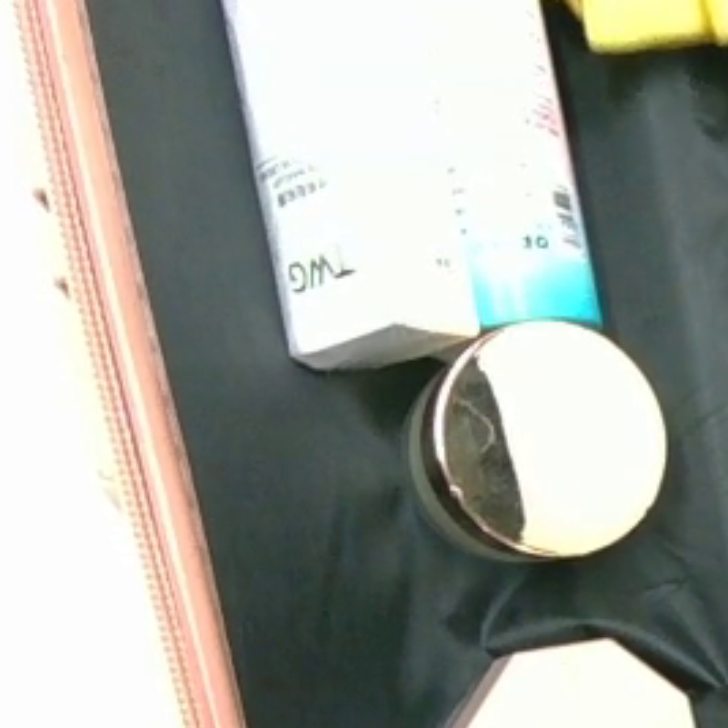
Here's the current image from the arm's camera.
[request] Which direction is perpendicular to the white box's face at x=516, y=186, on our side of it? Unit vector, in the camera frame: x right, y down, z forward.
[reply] [0.36, -0.28, -0.89]
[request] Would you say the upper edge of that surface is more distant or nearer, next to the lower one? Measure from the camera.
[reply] More distant.
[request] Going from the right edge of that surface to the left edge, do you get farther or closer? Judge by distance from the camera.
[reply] Closer.
